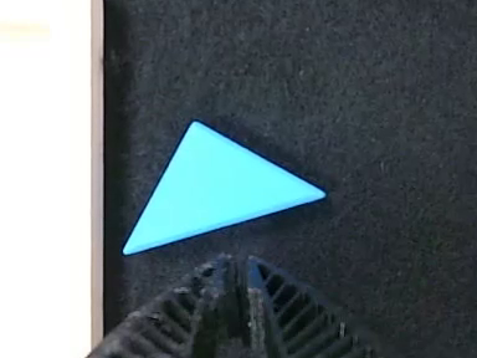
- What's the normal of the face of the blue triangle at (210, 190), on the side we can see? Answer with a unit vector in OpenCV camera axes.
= x=-0.09, y=0.01, z=-1.00
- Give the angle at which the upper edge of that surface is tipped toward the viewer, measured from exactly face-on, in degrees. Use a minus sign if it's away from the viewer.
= 2
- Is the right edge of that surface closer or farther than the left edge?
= Closer
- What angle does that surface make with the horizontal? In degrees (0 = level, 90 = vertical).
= 0 deg
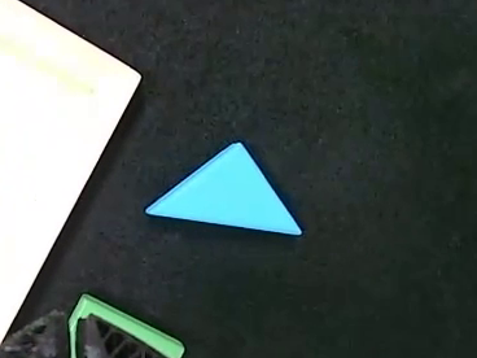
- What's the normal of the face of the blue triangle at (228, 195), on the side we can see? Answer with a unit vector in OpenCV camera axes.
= x=0.26, y=0.02, z=-0.96
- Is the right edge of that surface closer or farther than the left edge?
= Farther
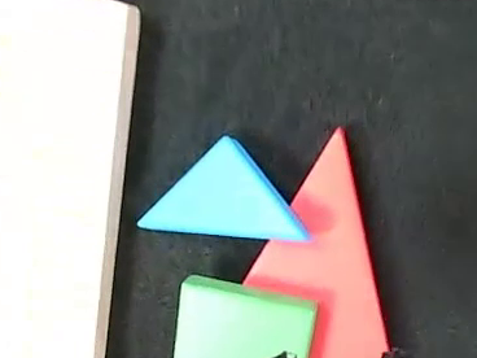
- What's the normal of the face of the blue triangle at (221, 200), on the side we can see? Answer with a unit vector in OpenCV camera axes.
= x=-0.28, y=0.16, z=-0.95
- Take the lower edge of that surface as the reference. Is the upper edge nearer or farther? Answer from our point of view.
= Nearer
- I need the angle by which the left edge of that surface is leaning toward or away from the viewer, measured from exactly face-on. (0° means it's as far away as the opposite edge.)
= Away by 18 deg
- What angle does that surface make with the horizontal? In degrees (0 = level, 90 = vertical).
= 5 deg
